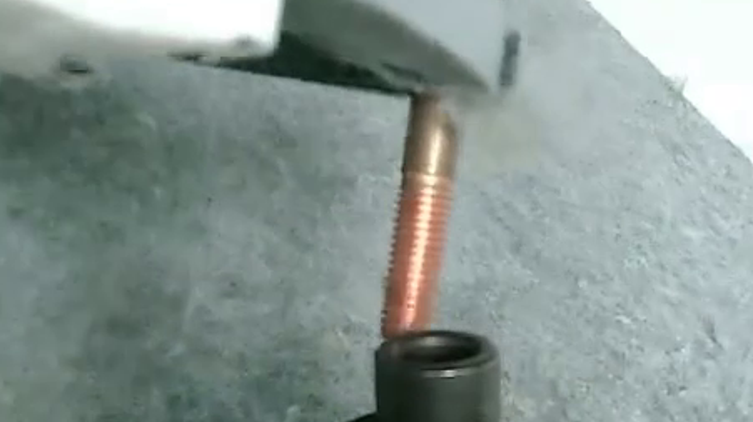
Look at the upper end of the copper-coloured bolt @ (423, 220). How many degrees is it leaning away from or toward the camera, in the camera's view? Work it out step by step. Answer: Ends: upper (443, 97); lower (404, 339)
Axis, lower to upper (right, down, forward): [0.16, -0.99, 0.03]
Result: Away from the camera by 2°
